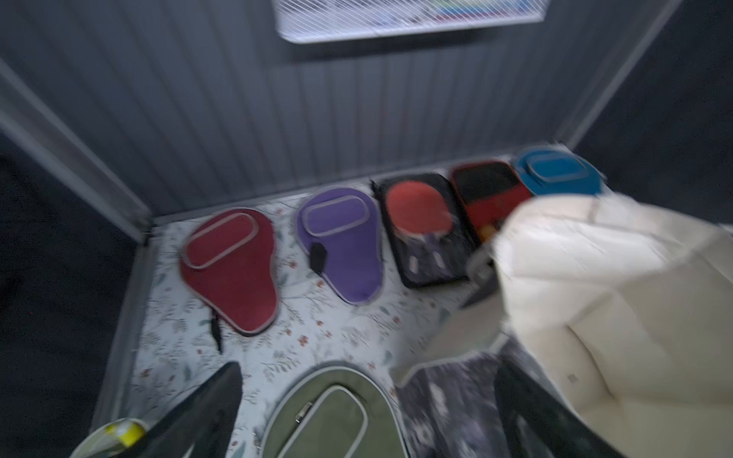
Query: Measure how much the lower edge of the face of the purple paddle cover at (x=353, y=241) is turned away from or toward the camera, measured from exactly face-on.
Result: toward by 29 degrees
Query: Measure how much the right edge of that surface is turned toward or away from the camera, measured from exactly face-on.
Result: 0 degrees
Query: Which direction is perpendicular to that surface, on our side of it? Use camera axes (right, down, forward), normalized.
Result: (0.04, -0.53, -0.85)
